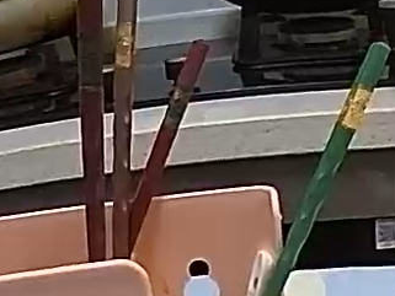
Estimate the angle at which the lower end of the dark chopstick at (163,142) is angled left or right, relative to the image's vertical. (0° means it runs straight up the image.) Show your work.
Ends: lower (126,246); upper (202,39)
Result: Left by 20 deg.
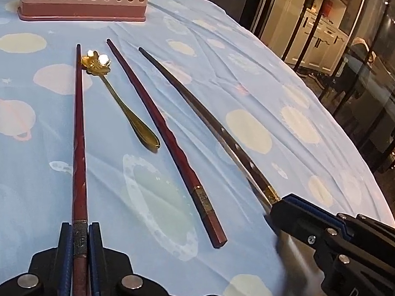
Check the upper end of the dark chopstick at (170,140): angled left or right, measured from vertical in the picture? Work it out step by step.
Ends: upper (107,39); lower (221,246)
Result: Left.
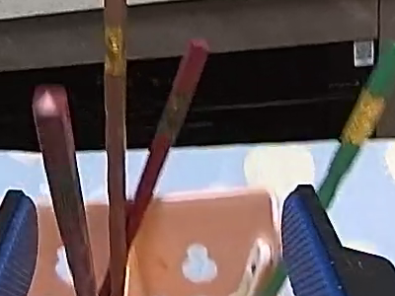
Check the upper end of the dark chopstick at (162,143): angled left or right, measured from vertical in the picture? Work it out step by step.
Ends: upper (201,39); lower (123,246)
Result: Right.
